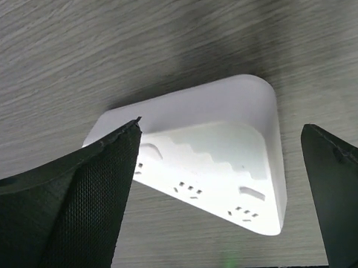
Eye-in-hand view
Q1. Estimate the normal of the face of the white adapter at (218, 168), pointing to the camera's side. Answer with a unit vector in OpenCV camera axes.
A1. [-0.33, 0.78, -0.53]

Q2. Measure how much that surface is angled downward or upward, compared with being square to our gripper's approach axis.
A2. 5 deg up

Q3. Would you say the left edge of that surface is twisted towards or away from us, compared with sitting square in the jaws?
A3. Away

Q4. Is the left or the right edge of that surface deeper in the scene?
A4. Left

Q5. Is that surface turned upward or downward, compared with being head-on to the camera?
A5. Down

